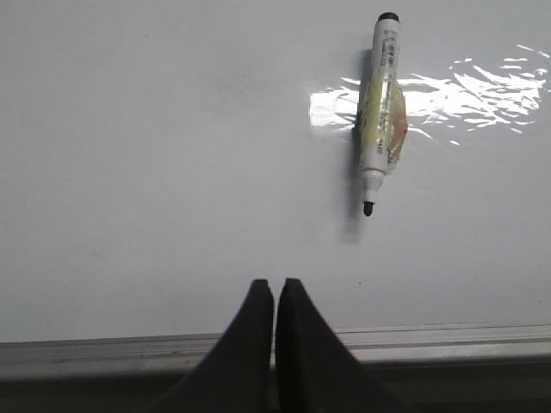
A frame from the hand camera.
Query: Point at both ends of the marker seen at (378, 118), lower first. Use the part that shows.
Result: (368, 215) and (389, 12)
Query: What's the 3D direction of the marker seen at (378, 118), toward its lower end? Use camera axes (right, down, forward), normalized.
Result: [-0.16, 0.95, -0.26]
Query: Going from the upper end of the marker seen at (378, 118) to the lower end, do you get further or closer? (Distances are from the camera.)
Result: closer
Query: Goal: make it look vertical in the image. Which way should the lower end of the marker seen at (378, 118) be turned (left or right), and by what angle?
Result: turn it 6 degrees right
